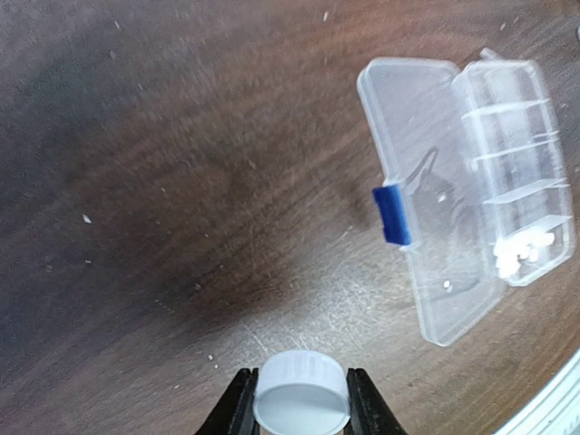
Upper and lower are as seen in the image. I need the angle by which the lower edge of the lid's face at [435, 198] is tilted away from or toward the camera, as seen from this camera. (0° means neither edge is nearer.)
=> 0 degrees
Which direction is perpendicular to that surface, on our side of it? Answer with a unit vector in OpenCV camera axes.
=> x=0.07, y=0.06, z=-1.00
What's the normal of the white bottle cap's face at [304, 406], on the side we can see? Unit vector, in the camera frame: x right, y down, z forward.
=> x=-0.07, y=0.20, z=-0.98
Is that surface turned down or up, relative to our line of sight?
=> down
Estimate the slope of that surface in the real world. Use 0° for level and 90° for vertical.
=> 13 degrees
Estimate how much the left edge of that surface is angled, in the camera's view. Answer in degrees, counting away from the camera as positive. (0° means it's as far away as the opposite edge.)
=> 2
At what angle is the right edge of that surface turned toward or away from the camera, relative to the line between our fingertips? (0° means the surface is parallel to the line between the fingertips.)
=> toward by 2 degrees
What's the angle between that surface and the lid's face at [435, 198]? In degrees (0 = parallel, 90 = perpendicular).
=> 11 degrees
